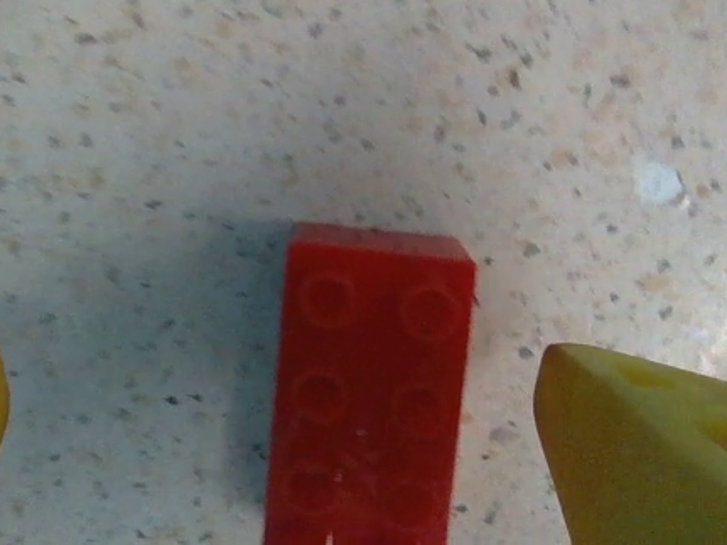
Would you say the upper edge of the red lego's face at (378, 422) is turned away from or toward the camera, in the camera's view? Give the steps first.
Normal (right, down, forward): [0.01, 0.32, -0.95]
Result: Toward.
